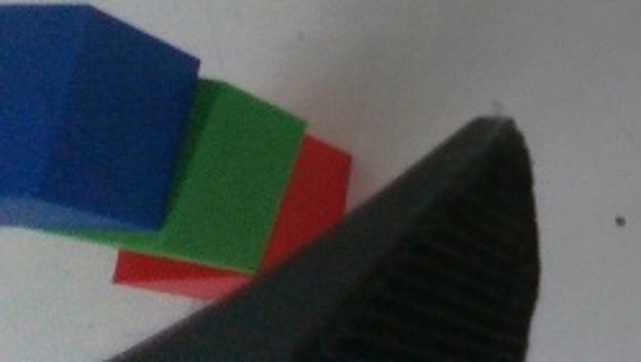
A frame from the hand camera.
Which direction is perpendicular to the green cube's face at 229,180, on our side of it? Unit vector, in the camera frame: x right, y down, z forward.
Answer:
x=0.83, y=0.04, z=-0.56
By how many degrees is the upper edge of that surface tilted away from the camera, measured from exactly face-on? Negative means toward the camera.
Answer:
-4
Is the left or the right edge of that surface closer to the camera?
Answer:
Left
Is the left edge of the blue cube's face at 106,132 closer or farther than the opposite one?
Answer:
Closer
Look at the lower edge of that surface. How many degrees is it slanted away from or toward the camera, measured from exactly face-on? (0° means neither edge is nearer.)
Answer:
Toward by 5°
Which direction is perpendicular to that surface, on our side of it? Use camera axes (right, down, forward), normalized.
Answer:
x=0.84, y=-0.06, z=-0.54
